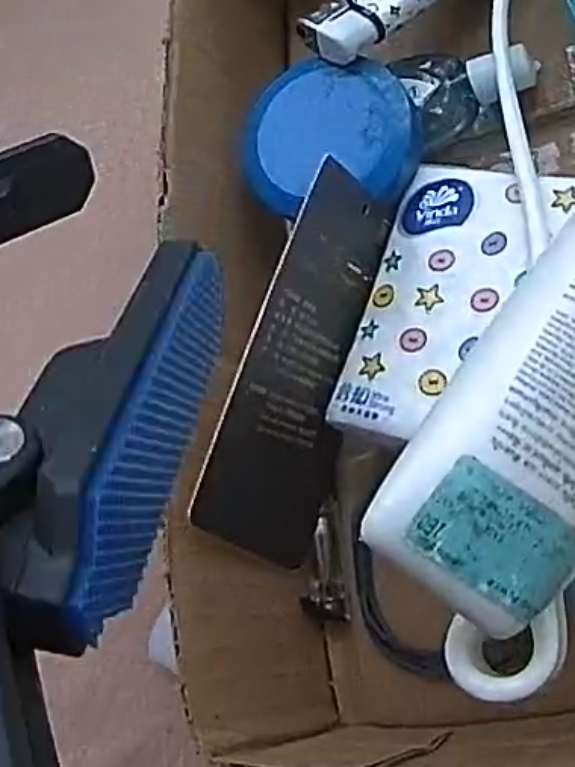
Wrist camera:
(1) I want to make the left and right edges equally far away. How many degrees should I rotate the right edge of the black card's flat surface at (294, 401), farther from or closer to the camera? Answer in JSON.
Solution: {"turn": "closer", "degrees": 49}
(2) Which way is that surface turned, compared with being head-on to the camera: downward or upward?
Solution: Down.
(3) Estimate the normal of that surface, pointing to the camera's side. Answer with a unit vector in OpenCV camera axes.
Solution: x=0.73, y=0.23, z=-0.64
